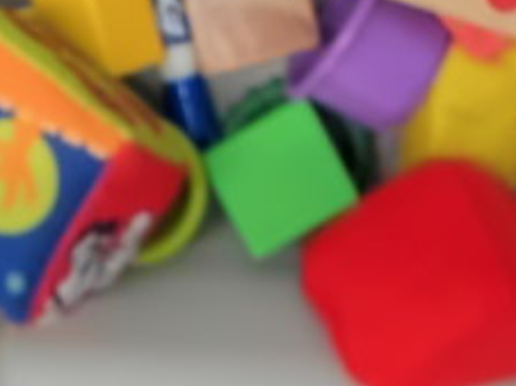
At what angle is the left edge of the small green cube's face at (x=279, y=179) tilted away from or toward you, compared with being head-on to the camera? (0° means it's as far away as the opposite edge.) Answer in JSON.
{"direction": "toward", "degrees": 6}

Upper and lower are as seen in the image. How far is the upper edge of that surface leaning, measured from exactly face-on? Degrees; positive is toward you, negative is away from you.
5

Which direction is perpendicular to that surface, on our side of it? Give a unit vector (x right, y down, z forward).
[0.09, 0.09, -0.99]

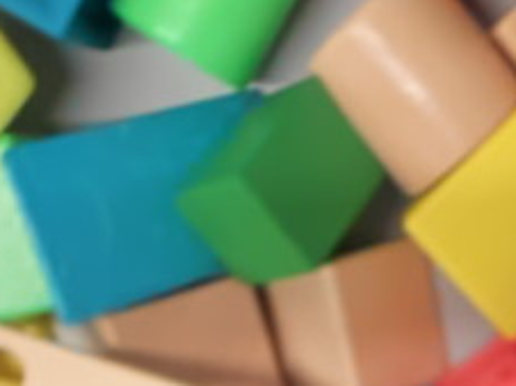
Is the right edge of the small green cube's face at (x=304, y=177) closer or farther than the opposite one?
Farther.

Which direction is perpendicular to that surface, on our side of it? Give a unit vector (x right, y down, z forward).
[0.62, -0.19, -0.76]

